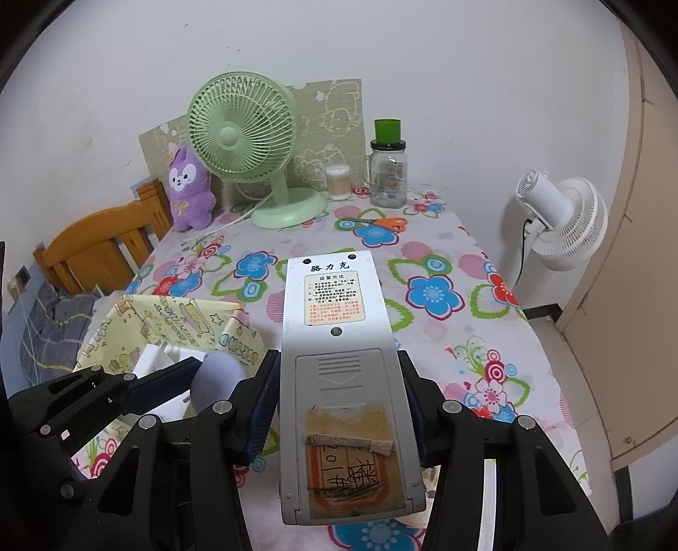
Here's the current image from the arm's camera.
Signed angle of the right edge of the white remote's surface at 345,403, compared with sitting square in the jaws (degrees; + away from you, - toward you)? -5
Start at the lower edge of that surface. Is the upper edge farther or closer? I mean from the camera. Farther
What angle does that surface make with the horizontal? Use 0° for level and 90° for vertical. 4°
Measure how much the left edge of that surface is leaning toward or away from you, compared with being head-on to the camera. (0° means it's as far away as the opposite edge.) 3° away from me
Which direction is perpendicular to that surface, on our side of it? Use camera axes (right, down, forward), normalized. [-0.08, -0.72, -0.69]
